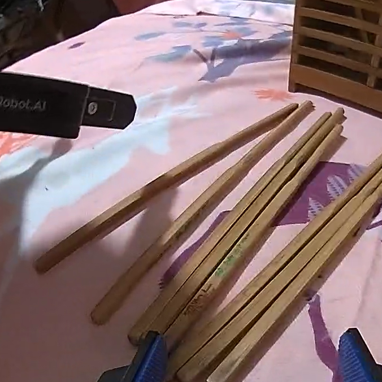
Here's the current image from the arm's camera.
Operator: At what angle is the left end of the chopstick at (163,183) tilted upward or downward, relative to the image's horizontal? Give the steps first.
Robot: Ends: left (36,270); right (299,107)
Result: 32 deg down
